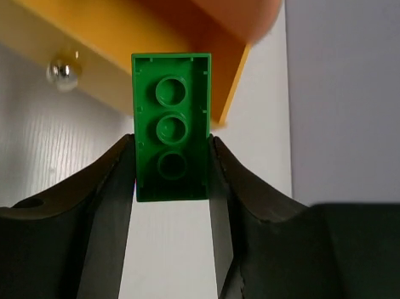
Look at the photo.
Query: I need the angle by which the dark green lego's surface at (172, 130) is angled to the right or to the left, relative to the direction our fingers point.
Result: 7 degrees right
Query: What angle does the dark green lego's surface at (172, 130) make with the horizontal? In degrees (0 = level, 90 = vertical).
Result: 32 degrees
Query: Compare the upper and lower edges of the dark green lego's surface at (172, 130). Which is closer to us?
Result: upper
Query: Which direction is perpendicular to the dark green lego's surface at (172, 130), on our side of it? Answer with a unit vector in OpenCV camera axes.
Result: [0.12, 0.30, -0.95]
